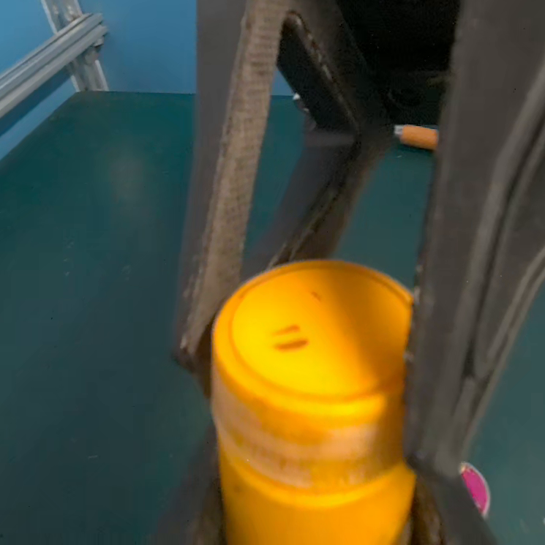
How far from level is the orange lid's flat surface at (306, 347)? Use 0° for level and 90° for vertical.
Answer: 12°
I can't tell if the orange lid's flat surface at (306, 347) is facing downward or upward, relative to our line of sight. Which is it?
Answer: Up
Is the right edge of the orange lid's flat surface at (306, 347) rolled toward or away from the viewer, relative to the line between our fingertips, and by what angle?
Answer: Away by 3°
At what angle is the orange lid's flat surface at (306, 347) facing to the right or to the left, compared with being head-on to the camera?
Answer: Right by 3°
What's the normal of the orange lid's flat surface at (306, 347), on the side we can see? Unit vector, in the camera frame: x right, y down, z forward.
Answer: x=0.00, y=-0.78, z=-0.63
